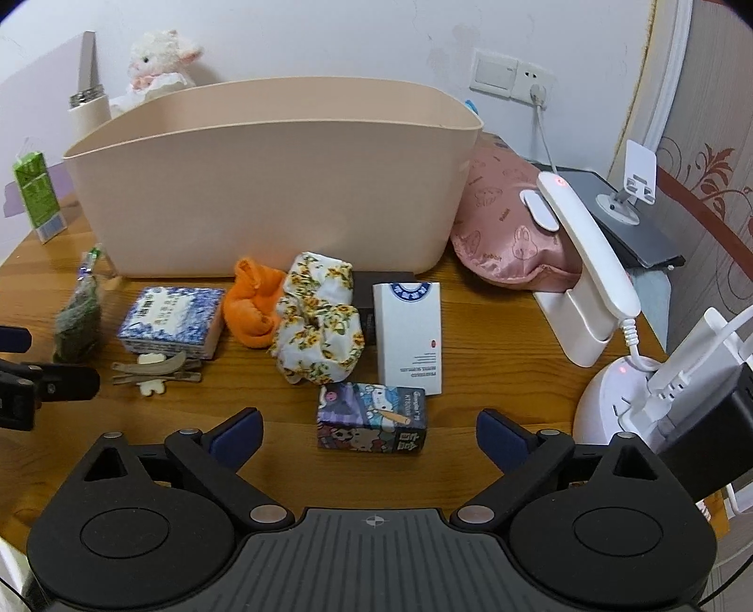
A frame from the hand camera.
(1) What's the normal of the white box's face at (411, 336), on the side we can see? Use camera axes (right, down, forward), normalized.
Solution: x=0.15, y=-0.06, z=-0.99
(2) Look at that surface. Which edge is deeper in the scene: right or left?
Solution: Right.
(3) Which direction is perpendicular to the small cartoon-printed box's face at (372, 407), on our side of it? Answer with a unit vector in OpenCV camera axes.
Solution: x=0.07, y=-0.74, z=-0.67
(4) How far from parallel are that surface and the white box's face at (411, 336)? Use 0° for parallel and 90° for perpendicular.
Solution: 44°.
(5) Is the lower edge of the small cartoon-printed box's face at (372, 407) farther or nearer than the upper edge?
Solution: Nearer.
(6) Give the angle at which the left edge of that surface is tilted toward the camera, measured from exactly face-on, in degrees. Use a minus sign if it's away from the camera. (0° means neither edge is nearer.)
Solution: 4
